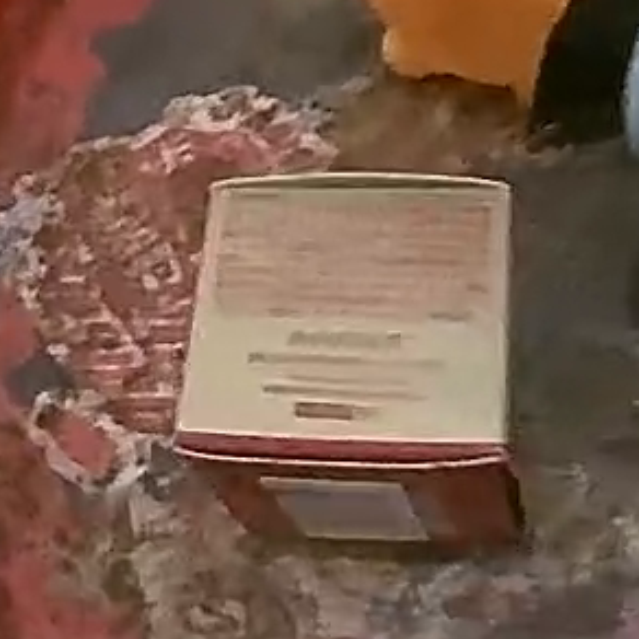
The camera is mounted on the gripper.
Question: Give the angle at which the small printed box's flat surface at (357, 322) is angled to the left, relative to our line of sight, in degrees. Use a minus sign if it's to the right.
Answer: 10

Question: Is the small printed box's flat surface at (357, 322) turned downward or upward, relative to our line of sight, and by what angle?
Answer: 24° up

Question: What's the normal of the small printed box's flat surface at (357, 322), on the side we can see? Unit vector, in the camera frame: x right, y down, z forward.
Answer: x=-0.18, y=-0.40, z=-0.90

